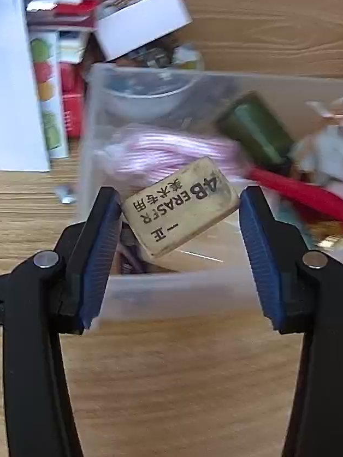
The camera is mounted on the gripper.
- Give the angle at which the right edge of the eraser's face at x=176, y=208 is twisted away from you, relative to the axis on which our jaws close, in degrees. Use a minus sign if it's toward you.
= -4
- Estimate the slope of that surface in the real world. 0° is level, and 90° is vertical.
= 19 degrees
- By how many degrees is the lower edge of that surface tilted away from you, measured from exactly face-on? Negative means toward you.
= -19
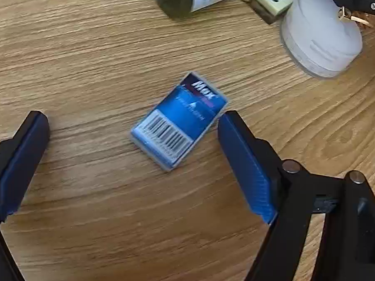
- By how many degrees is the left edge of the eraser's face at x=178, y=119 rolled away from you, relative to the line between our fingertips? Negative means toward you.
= -3
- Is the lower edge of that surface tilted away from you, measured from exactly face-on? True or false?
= false
